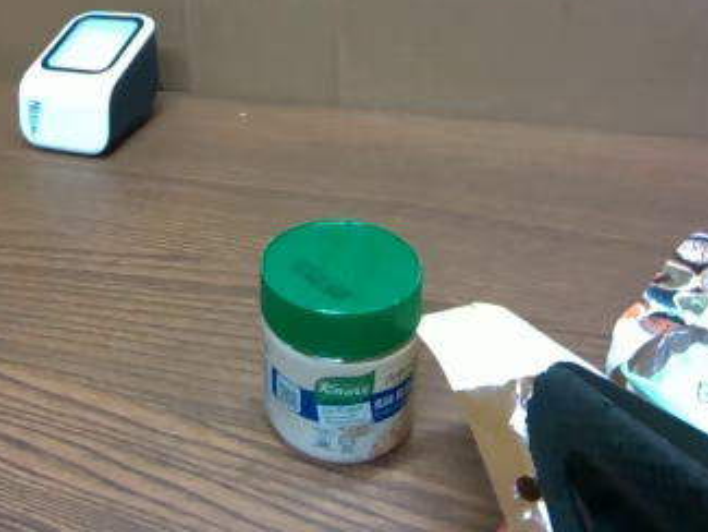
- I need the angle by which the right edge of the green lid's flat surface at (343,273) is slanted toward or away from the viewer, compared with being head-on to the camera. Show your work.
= Normal (right, down, forward): [0.00, -0.78, -0.62]
Result: toward by 1°
